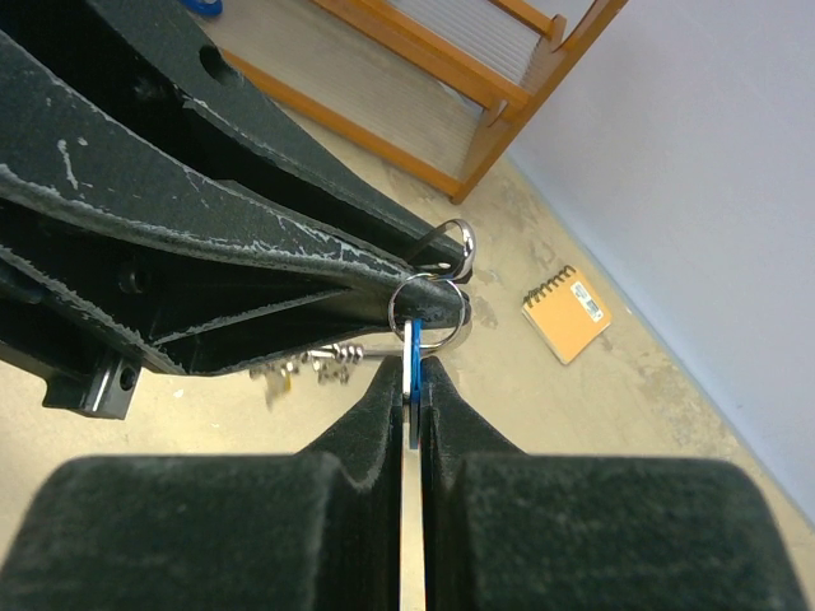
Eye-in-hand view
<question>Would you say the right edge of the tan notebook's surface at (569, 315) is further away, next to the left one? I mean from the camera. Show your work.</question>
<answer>Normal (right, down, forward): x=0.37, y=-0.35, z=-0.86
Result: Yep</answer>
